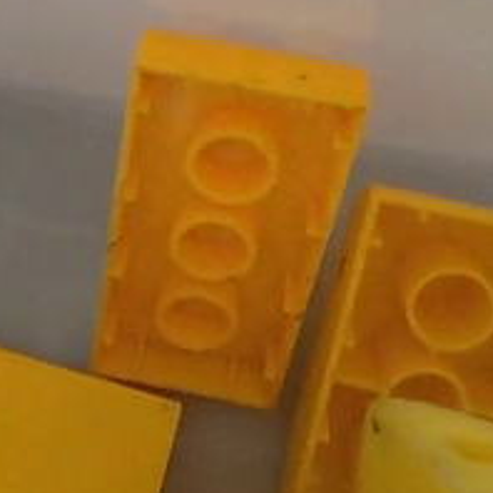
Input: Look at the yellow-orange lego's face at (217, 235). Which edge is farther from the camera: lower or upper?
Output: lower
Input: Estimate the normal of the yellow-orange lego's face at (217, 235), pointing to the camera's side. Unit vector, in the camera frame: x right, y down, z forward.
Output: (-0.05, 0.62, -0.78)
